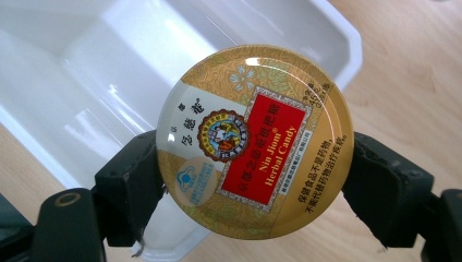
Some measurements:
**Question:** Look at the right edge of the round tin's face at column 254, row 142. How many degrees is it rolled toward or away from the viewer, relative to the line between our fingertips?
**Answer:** toward by 1°

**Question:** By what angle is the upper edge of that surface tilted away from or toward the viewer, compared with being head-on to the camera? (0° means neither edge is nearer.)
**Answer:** toward by 8°

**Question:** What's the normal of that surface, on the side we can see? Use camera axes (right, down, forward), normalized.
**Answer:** (-0.02, 0.09, -1.00)

